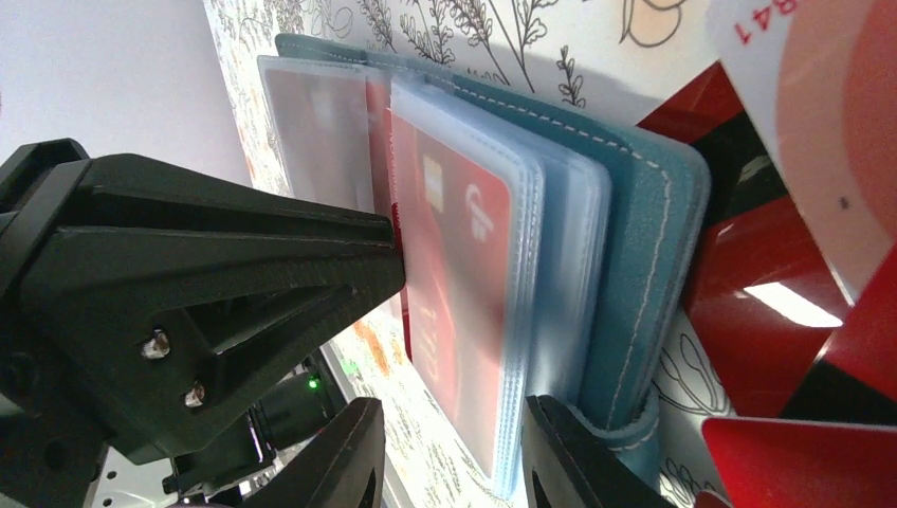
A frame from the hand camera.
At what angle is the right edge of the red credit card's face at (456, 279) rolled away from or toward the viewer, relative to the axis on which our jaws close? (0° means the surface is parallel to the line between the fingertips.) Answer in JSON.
{"direction": "toward", "degrees": 59}
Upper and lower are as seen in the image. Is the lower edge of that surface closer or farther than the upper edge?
Farther
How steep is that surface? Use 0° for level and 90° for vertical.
2 deg
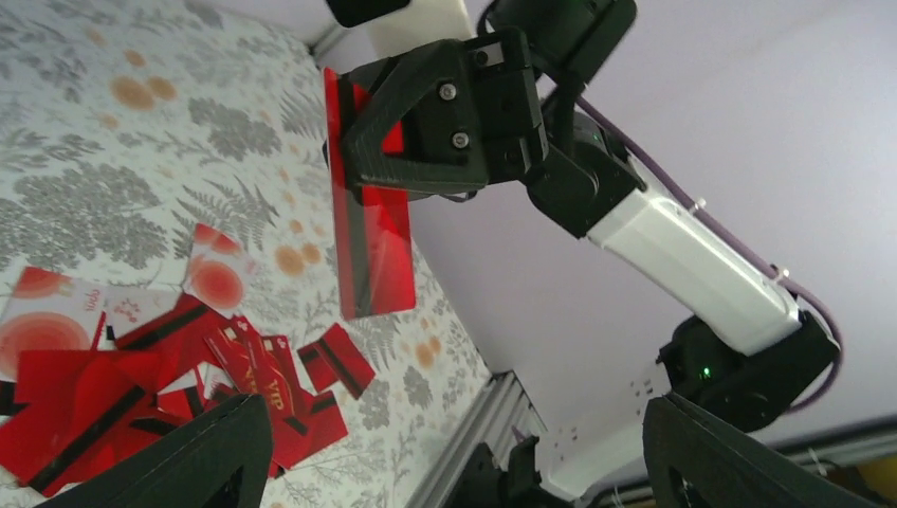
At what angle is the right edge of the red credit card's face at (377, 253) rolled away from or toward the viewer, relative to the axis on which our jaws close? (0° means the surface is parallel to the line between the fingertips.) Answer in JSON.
{"direction": "away", "degrees": 64}
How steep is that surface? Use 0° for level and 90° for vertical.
20 deg
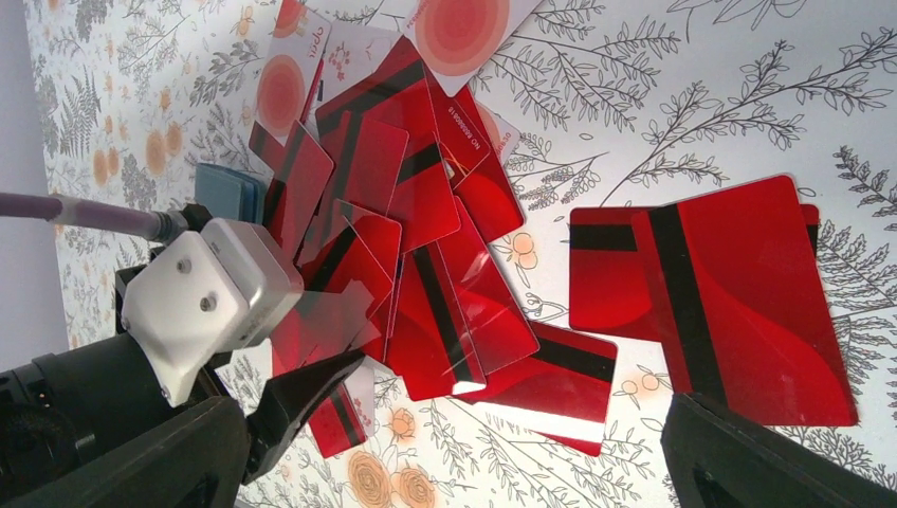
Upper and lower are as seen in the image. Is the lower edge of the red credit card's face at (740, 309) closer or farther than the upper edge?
Farther
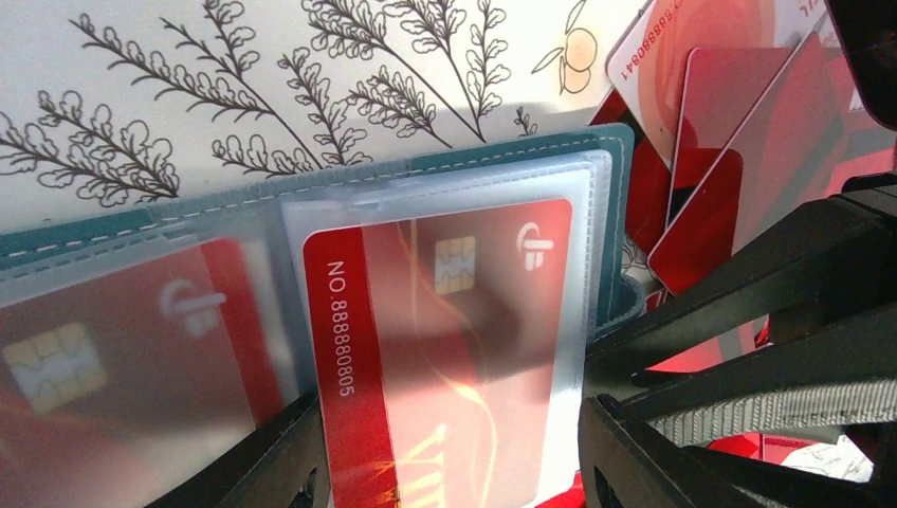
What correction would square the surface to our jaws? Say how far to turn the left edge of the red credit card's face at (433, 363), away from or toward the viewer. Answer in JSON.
{"turn": "away", "degrees": 27}
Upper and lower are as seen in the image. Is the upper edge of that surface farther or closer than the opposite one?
Closer
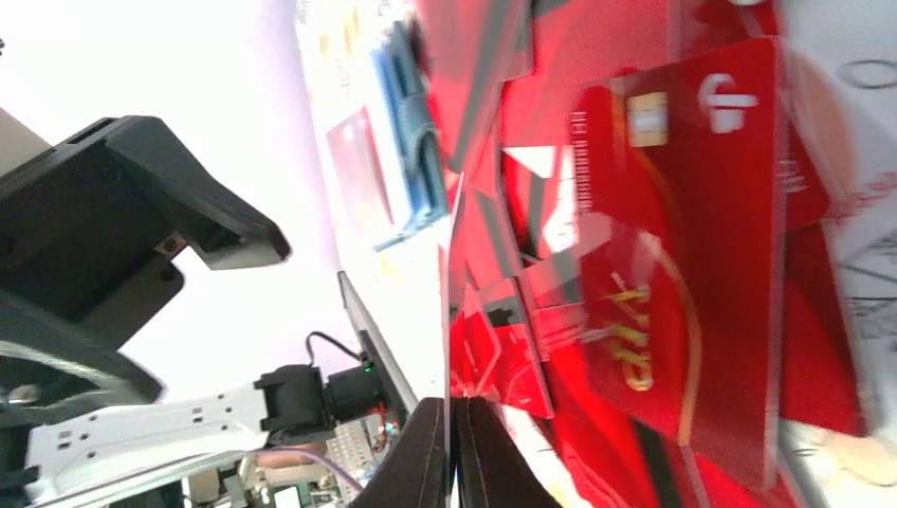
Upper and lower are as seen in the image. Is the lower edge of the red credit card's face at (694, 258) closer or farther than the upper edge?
Farther
